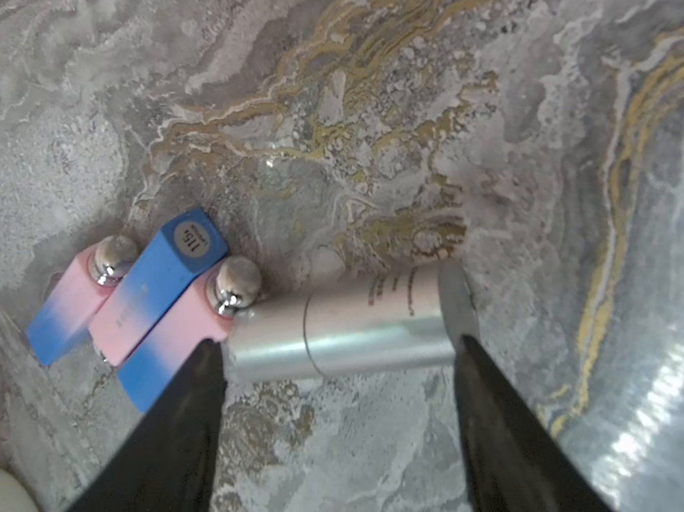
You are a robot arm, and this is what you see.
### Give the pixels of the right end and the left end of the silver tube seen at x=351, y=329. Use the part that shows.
x=475, y=312 and x=224, y=347

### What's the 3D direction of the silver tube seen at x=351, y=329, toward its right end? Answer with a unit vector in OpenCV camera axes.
x=0.83, y=-0.17, z=-0.53

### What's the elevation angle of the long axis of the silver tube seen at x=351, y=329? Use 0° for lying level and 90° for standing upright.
2°

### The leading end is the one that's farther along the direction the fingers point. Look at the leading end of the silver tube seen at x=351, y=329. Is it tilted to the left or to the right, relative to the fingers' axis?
left

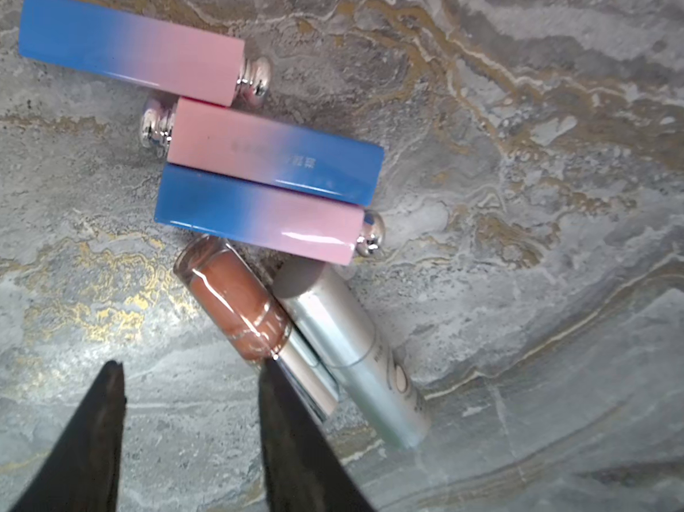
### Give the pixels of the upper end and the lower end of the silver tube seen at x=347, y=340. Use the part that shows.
x=291, y=258 and x=419, y=443

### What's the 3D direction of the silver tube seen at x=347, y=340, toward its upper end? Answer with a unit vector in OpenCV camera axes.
x=-0.47, y=-0.71, z=-0.52

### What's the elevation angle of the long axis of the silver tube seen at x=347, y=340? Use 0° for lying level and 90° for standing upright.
0°

